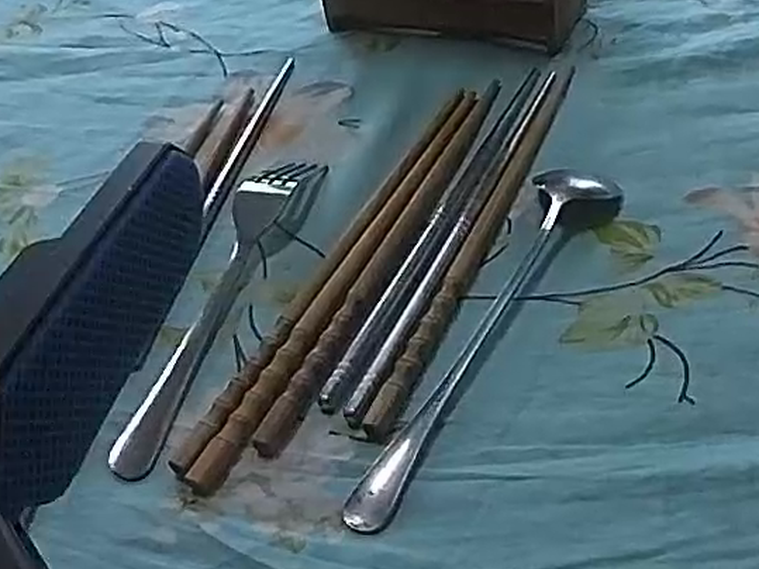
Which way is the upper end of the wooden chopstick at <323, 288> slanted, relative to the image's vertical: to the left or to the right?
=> to the right
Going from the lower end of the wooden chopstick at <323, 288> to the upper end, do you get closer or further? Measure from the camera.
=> further
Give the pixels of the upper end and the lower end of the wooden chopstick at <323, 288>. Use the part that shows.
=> <468, 93> and <178, 477>
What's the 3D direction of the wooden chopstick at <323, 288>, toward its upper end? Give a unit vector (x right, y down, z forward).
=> (0.45, -0.66, 0.60)
